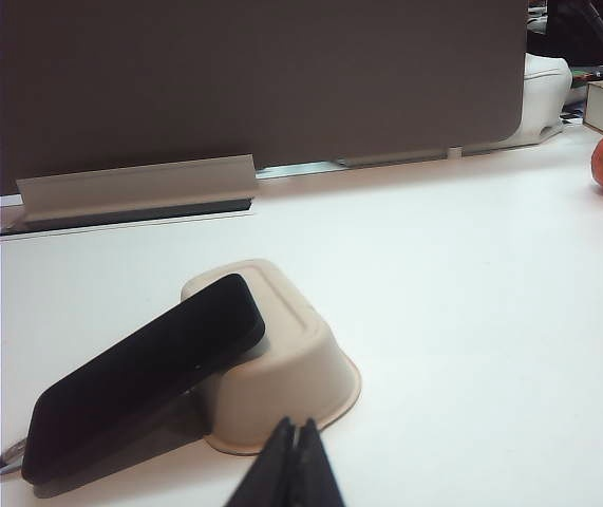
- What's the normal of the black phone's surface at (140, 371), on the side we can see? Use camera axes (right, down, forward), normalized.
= x=-0.44, y=-0.70, z=-0.57
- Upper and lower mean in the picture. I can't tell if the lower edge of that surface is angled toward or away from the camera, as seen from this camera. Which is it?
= Toward
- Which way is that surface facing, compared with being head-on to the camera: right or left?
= Left
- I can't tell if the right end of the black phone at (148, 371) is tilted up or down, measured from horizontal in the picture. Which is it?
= Up
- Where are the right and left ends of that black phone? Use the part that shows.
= (255, 294) and (15, 465)
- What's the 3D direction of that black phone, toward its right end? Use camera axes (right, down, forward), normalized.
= x=0.81, y=-0.58, z=0.07
